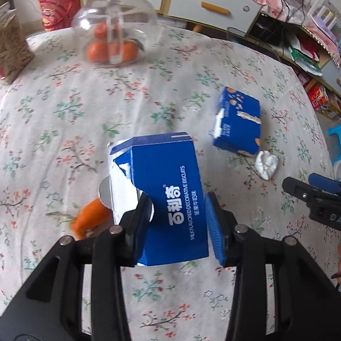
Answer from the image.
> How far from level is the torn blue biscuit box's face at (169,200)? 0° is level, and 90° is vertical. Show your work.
Normal (right, down, forward): x=0.07, y=-0.09, z=-0.99
Up: x=0.18, y=-0.26, z=-0.95
Result: 12°
